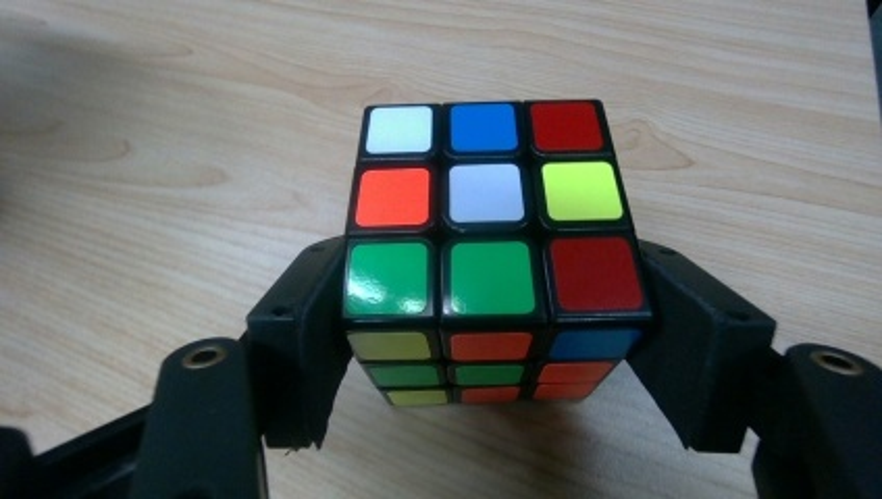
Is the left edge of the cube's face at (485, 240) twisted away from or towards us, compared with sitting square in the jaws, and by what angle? 3 degrees away
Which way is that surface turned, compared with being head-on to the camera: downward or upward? up
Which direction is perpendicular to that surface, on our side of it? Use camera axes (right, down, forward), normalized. x=-0.05, y=-0.50, z=-0.87
